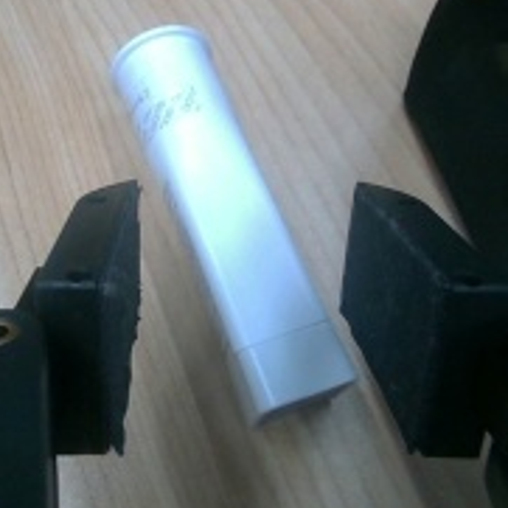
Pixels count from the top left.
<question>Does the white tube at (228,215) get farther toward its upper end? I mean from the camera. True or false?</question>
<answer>true</answer>
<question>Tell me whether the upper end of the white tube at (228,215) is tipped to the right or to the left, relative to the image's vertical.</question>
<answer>left</answer>
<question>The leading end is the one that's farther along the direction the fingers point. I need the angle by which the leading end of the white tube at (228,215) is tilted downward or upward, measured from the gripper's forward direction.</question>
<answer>45 degrees up</answer>
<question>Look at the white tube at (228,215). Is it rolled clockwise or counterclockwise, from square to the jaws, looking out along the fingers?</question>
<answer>CCW</answer>
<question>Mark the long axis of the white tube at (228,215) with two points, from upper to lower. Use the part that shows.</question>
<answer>(151,30) and (306,404)</answer>
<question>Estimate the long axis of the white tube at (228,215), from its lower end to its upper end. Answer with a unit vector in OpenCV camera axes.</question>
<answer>x=-0.36, y=-0.87, z=0.33</answer>
